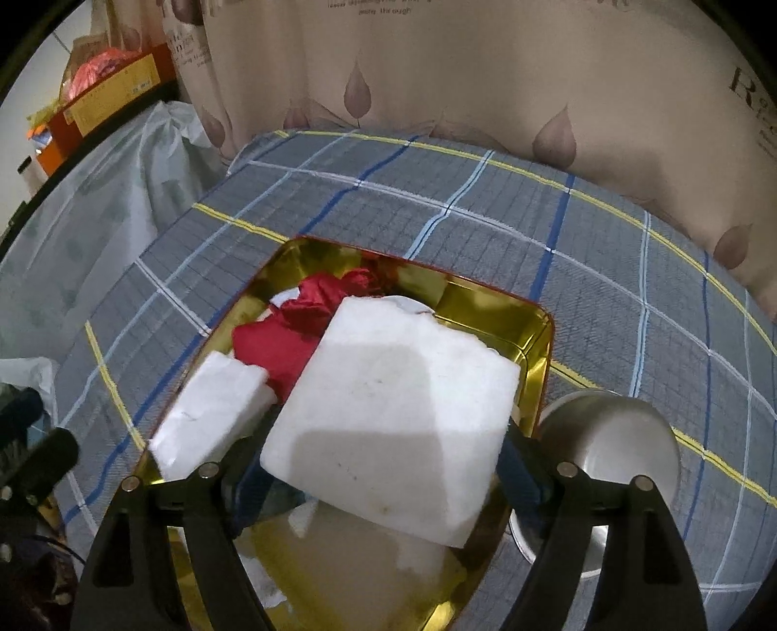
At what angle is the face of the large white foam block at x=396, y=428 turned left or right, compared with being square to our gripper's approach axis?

right by 6 deg

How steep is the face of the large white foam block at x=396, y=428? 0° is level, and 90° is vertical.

9 deg

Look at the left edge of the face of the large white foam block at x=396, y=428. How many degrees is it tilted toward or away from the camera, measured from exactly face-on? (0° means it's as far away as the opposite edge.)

toward the camera by 6 deg

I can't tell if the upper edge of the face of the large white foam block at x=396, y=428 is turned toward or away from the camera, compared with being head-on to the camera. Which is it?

away from the camera

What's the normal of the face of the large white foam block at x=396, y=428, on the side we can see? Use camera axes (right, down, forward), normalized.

[0.09, -0.50, -0.86]

